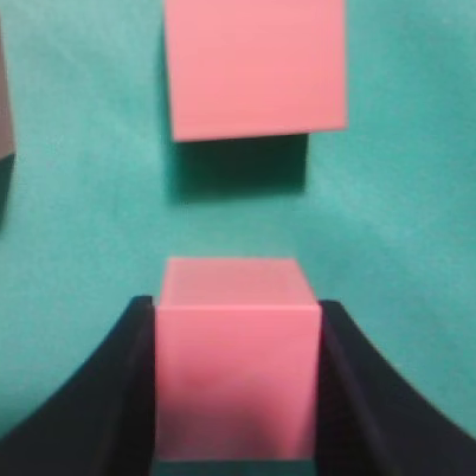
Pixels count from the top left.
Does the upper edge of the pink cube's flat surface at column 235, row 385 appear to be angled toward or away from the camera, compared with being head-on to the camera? toward
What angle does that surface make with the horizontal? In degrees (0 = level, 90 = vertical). 4°
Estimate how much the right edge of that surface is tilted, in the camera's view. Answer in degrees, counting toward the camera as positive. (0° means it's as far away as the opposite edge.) -1
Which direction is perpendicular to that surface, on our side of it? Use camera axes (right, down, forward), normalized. x=0.03, y=0.25, z=-0.97
